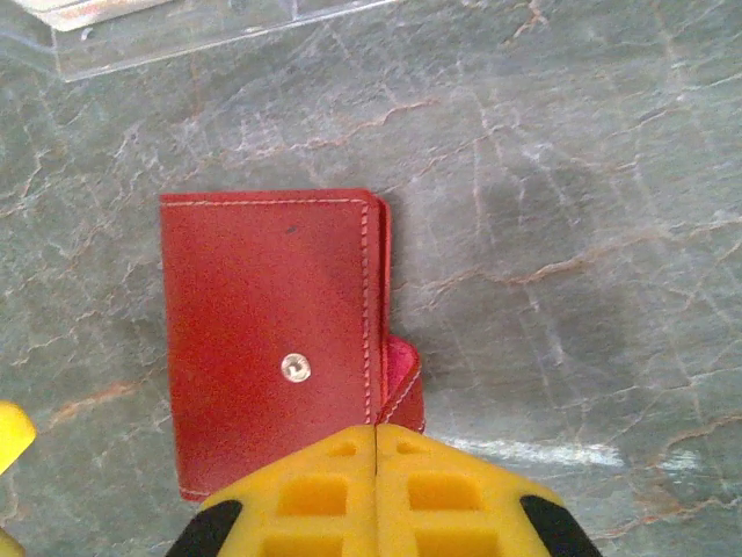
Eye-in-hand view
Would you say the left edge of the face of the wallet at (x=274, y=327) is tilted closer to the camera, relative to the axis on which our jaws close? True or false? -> false
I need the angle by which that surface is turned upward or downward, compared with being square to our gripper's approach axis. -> upward by 18°
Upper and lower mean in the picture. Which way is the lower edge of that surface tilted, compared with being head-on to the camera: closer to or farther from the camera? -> farther from the camera
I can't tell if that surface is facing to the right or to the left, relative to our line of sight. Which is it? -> to the left
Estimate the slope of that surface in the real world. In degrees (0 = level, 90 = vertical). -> 1°
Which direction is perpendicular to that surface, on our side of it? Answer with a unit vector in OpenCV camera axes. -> [-0.30, 0.15, -0.94]
